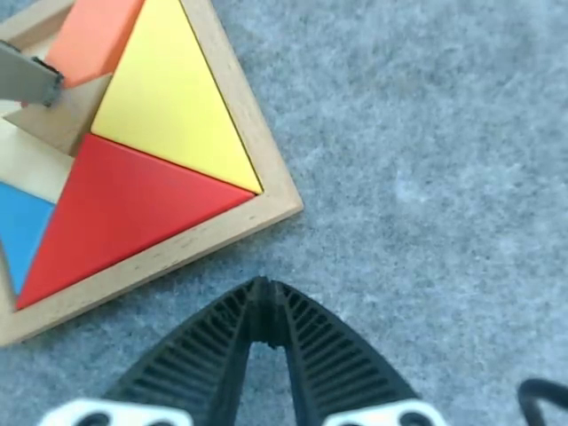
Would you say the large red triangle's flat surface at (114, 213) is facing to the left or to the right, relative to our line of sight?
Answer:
To the left.
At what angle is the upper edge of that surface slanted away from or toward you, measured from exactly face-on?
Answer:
8° away from me.
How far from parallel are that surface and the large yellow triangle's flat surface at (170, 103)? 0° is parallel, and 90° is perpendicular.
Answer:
1°.
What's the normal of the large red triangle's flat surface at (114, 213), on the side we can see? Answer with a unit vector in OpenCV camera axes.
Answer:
[-0.17, -0.12, -0.98]
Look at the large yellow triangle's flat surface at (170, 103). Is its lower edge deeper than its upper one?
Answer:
No.
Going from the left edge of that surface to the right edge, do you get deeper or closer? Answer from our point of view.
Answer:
Closer.
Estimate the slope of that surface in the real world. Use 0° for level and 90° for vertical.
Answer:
1°.
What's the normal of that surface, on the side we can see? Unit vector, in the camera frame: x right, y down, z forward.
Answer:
[-0.17, -0.13, -0.98]
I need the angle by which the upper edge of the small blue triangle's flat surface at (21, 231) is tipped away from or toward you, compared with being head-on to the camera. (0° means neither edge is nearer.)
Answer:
8° away from me.
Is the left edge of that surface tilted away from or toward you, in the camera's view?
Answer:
Away from me.
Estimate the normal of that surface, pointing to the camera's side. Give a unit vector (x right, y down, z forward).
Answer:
[-0.19, -0.13, -0.97]
